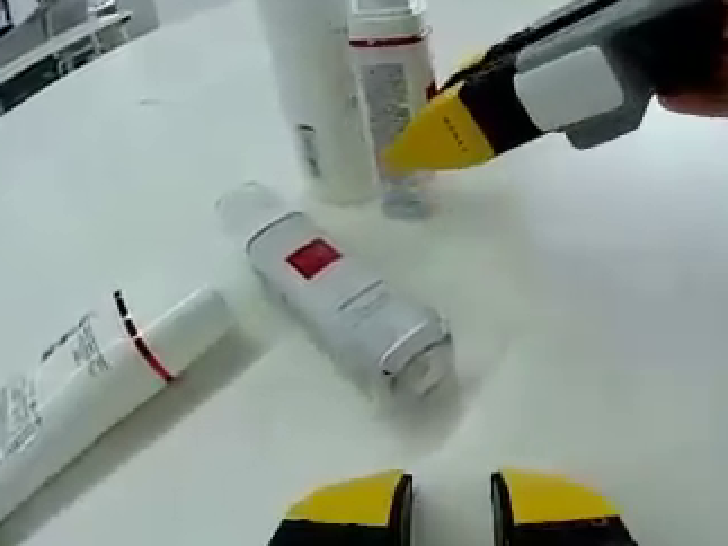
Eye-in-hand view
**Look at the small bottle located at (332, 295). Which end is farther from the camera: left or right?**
the left end

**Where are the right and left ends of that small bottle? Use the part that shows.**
(440, 394) and (229, 191)

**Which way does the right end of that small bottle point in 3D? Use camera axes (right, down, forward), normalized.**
(0.59, 0.49, -0.64)

